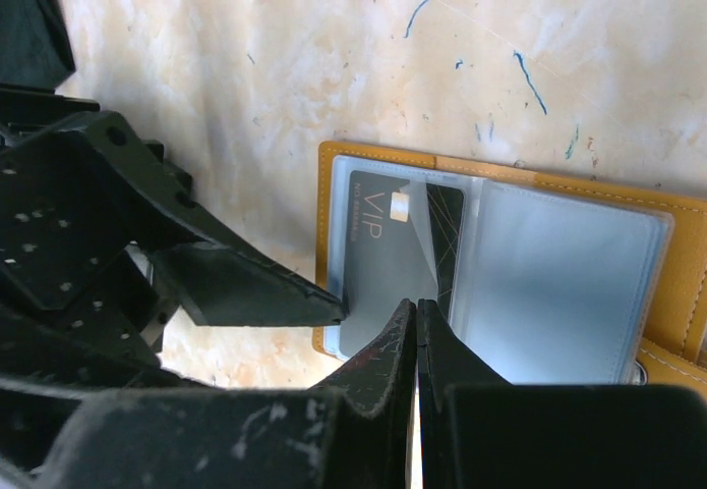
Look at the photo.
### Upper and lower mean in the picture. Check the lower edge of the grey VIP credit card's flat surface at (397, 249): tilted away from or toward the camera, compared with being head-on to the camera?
away from the camera

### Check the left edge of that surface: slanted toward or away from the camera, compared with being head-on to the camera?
away from the camera

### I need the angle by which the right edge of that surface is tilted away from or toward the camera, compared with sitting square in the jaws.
32 deg toward the camera

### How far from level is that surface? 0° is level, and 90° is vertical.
1 deg

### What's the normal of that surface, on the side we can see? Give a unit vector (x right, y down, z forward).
[-0.66, 0.16, -0.74]

